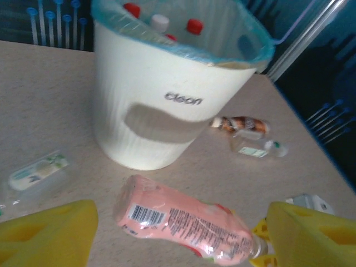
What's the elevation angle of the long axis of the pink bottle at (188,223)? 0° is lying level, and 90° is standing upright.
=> 8 deg.
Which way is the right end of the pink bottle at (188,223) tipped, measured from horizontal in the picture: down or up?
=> Down.
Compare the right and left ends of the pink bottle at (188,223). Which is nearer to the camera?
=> Left.
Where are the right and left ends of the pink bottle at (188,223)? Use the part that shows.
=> (265,253) and (118,196)
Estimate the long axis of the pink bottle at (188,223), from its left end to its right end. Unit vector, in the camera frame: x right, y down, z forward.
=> (0.85, 0.44, 0.27)
